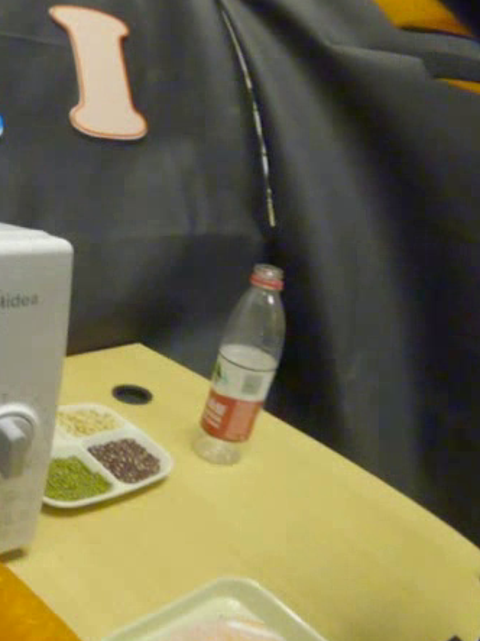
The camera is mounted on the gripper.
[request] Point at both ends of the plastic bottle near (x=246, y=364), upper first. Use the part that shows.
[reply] (x=266, y=264) and (x=213, y=462)
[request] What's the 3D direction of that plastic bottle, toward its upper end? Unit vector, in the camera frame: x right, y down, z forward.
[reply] (0.21, -0.97, -0.14)
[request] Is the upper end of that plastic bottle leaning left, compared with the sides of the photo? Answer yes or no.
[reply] no
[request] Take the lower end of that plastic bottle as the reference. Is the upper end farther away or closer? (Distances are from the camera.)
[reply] closer
